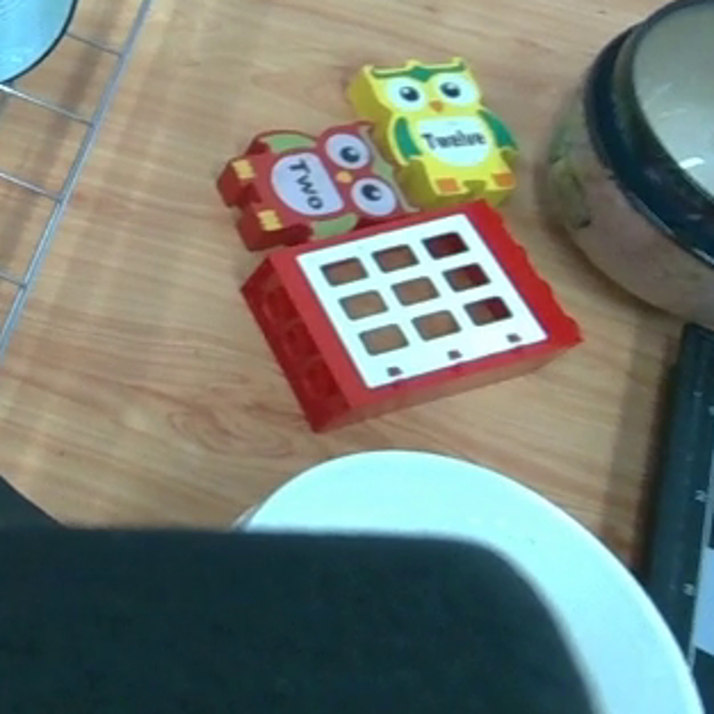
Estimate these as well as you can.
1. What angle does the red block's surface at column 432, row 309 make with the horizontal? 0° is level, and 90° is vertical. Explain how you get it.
Normal (right, down, forward): [0.42, -0.38, -0.82]
Up: [0.42, -0.38, -0.82]
Result: 0°
